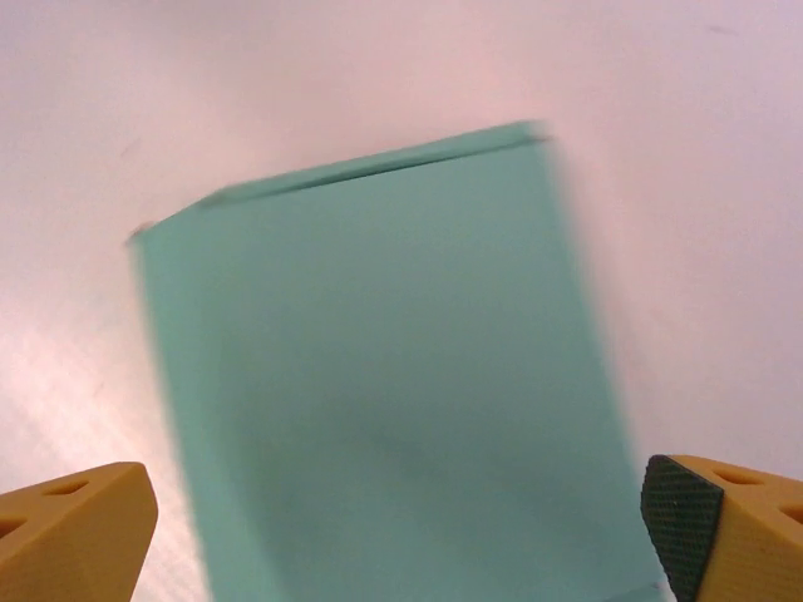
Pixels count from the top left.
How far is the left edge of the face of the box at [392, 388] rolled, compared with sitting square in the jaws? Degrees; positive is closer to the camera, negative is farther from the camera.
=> 7
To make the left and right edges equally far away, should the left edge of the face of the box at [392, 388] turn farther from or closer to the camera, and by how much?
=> Turn it 5° farther from the camera.
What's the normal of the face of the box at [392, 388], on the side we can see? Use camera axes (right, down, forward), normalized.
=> (0.11, -0.09, -0.99)
